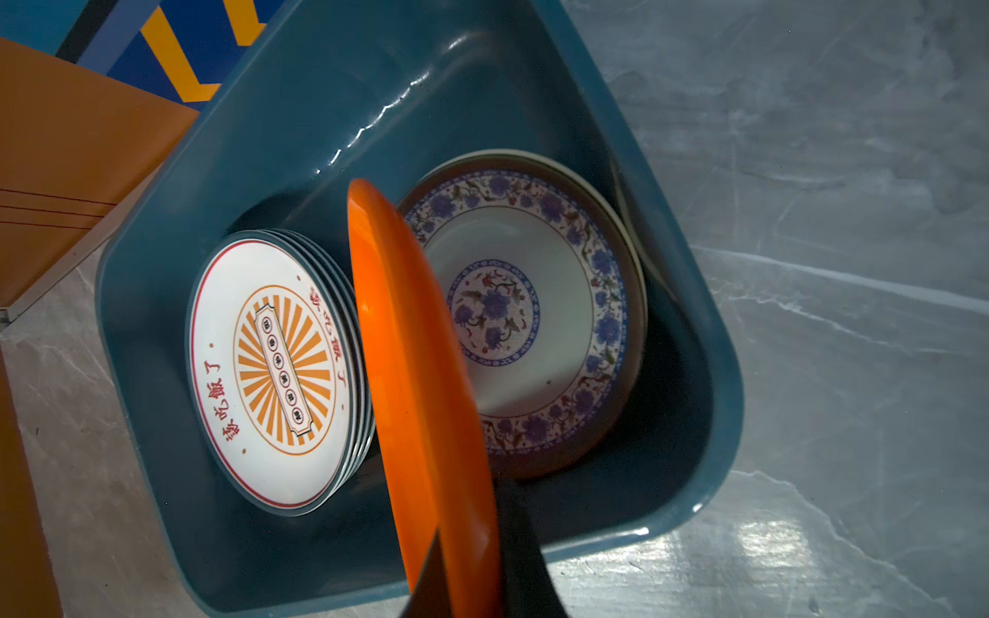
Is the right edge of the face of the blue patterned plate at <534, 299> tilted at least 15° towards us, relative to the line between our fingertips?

Yes.

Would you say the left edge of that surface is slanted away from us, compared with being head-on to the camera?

Yes.

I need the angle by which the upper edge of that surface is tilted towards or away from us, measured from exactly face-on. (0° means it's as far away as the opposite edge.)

6° towards.

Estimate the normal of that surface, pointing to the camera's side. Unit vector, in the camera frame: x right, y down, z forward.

[-0.39, 0.12, -0.91]

